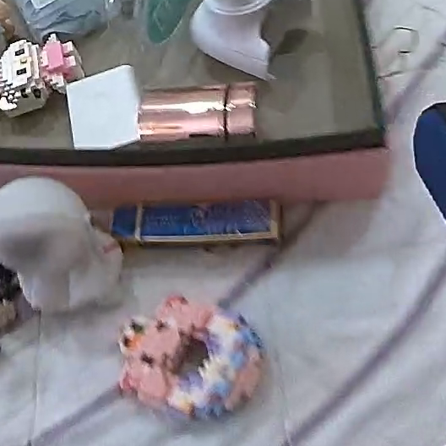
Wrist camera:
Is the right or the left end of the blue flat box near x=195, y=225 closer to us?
Right.
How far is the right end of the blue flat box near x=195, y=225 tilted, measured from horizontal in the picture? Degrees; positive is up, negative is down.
1
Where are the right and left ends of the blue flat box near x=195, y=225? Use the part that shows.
x=281, y=221 and x=109, y=224
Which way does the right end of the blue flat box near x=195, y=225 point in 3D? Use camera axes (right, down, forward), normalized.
x=0.98, y=-0.04, z=-0.20
